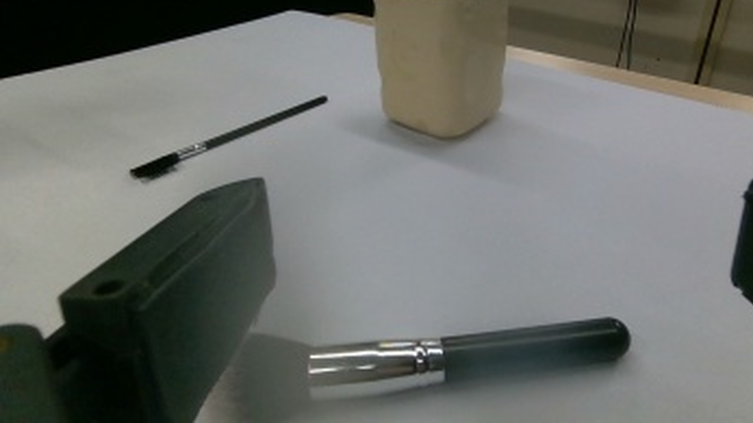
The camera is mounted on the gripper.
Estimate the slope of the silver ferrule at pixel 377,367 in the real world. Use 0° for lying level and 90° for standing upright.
2°
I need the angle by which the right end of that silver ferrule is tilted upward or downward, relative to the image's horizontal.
7° up
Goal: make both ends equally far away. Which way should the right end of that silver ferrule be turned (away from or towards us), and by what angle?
turn it 6° away from us
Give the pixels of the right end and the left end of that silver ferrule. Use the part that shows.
442,360 and 308,376
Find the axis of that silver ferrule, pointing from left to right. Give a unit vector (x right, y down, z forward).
x=0.99, y=-0.08, z=-0.09
